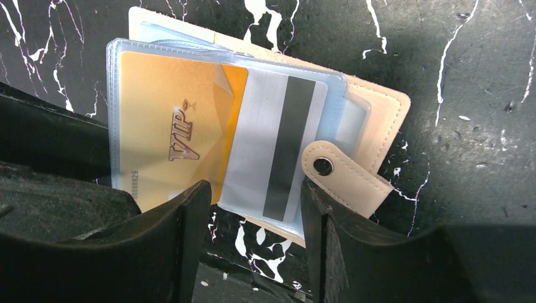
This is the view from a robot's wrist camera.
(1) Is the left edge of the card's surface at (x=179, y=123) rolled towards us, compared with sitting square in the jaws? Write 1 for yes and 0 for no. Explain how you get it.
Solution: Normal (right, down, forward): [0.62, 0.43, -0.66]
Line between the fingertips: [1.00, -0.01, 0.01]
Result: 1
